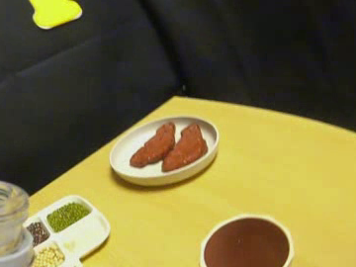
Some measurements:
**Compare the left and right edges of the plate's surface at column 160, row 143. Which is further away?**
Left

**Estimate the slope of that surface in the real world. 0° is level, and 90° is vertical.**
5°

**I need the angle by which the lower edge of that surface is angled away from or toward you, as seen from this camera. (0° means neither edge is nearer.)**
Toward by 61°

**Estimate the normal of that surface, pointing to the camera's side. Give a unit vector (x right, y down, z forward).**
x=-0.20, y=-0.87, z=-0.45

